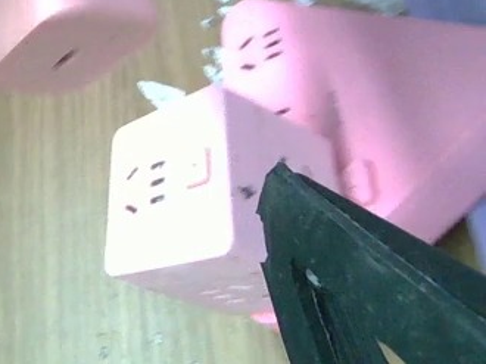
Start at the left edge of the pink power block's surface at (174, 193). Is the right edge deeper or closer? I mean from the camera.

Closer

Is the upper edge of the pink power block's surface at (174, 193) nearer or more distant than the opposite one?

More distant

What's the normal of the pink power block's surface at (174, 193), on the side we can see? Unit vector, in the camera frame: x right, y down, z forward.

x=-0.65, y=-0.27, z=-0.71

